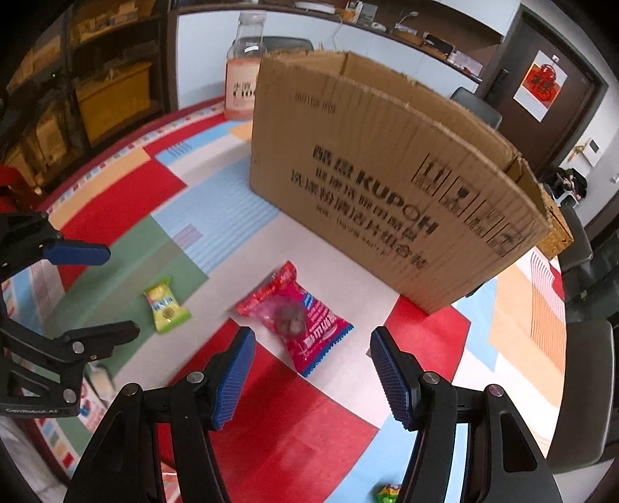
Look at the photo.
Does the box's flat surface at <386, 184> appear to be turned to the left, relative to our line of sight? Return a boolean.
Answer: true
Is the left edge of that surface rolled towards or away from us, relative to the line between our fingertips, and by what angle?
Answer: 35 degrees away
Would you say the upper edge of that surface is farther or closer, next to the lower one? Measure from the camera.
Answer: closer
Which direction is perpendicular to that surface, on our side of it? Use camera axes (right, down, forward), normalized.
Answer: (-0.58, 0.63, -0.52)
